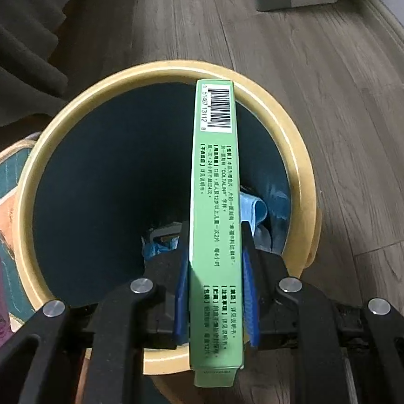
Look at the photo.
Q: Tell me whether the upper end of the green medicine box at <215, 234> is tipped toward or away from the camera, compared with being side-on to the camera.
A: away
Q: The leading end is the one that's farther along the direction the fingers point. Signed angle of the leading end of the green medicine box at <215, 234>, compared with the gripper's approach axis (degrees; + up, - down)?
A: 45
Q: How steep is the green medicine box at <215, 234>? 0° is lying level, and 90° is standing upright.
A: 5°
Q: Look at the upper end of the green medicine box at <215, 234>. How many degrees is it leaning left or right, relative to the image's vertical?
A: 0°
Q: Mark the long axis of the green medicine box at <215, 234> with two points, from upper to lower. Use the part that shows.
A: <215, 79> and <215, 387>
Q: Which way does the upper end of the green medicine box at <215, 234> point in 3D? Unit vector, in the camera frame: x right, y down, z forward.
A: x=0.02, y=-0.93, z=0.38
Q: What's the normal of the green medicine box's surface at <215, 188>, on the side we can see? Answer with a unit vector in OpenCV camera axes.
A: x=0.05, y=-0.39, z=-0.92
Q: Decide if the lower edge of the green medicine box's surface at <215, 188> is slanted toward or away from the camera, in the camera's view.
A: toward
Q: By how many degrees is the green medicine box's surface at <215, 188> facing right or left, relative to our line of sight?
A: right by 6°
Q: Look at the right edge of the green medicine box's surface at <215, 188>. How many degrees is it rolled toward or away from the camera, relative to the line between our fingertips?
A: away by 5°
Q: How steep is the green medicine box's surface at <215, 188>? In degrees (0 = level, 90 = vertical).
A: 16°
